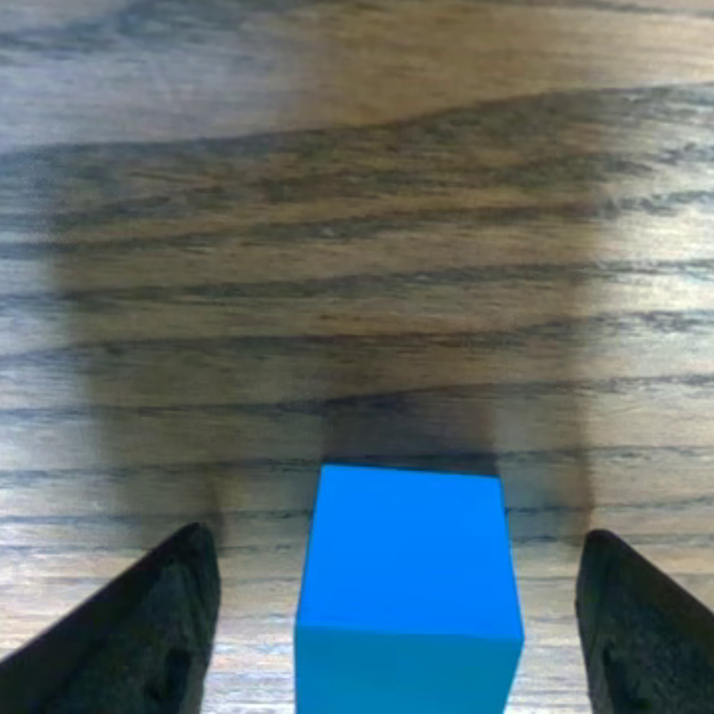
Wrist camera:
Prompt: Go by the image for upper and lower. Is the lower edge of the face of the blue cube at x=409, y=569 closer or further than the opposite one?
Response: closer

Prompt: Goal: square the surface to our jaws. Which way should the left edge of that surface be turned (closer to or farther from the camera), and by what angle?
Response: turn it 4 deg farther from the camera

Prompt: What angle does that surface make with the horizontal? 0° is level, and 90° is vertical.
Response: 90 deg

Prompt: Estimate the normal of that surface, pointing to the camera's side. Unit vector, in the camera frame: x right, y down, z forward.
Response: (0.06, -0.85, -0.53)

